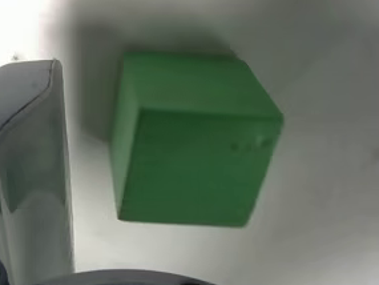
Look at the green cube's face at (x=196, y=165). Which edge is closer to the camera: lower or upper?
Upper
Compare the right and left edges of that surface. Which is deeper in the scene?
Right
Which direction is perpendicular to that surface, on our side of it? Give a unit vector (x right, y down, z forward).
(0.20, 0.53, -0.82)
